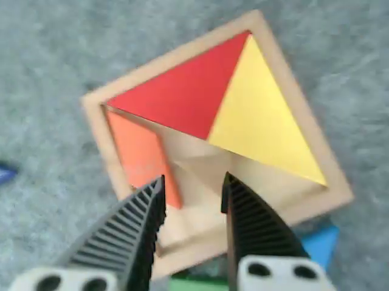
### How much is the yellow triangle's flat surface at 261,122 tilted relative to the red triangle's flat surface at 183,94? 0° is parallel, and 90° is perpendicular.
3 degrees

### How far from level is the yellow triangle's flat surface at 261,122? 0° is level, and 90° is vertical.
3 degrees

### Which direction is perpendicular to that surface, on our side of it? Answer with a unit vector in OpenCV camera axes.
[-0.12, -0.06, -0.99]

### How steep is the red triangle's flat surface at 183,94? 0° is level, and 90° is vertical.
1 degree

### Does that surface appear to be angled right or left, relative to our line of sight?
left

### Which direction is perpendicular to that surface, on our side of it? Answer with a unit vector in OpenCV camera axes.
[-0.18, -0.06, -0.98]

